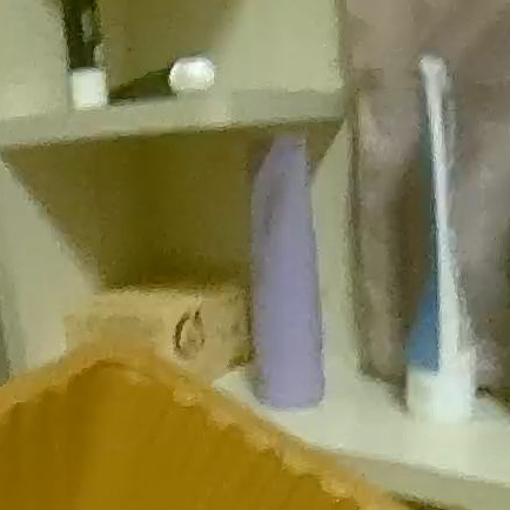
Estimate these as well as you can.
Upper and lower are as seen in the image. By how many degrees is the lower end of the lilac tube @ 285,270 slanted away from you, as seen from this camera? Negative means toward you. 7
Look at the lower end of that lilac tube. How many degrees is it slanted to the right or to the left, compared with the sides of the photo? Right by 4°.
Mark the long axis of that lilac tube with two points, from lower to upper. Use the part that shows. 293,408 and 275,134
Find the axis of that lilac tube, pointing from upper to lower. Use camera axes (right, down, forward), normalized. [0.06, 0.99, 0.10]
